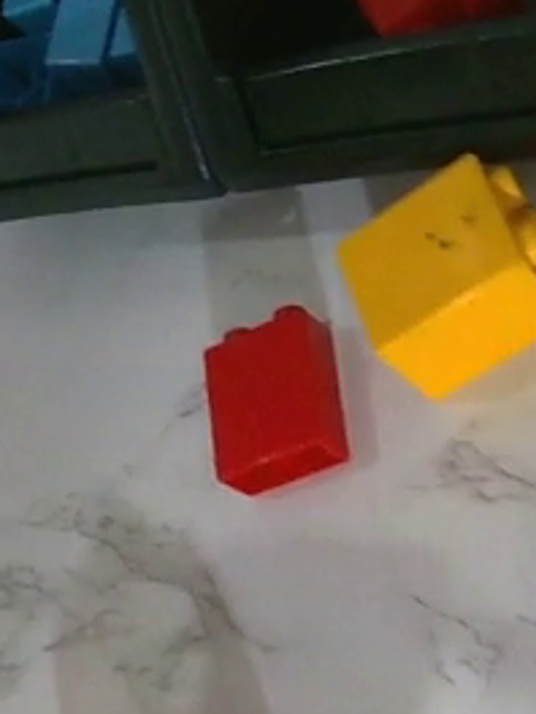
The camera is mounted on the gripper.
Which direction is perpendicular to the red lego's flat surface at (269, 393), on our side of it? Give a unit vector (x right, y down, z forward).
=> (-0.55, -0.37, -0.75)
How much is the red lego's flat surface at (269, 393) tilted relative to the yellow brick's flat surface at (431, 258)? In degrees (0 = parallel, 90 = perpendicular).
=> 0°
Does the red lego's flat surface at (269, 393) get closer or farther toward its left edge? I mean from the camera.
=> Farther
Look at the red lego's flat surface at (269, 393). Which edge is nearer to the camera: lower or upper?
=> Lower
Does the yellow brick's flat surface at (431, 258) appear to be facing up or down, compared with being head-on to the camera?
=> Up
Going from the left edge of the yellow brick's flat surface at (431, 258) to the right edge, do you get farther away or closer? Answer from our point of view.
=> Closer
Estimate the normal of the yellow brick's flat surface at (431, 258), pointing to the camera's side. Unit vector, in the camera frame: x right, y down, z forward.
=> (-0.55, -0.36, -0.75)
